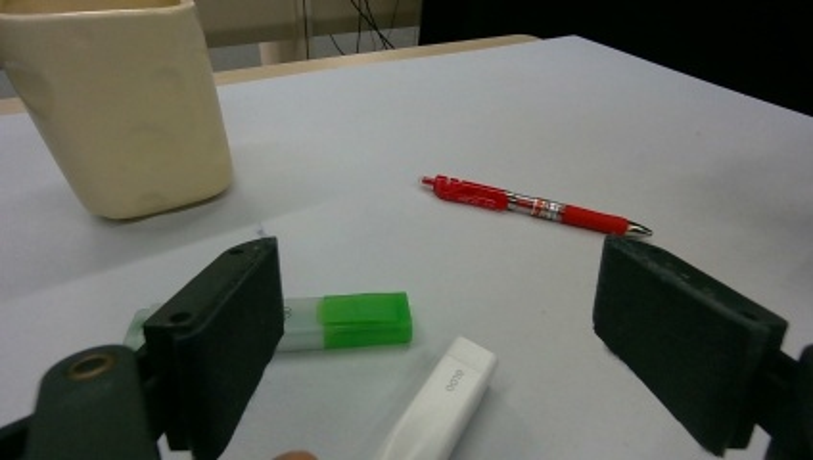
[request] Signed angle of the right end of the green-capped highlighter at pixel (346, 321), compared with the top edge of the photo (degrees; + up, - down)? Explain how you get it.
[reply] Ends: right (411, 316); left (278, 326)
Result: 4
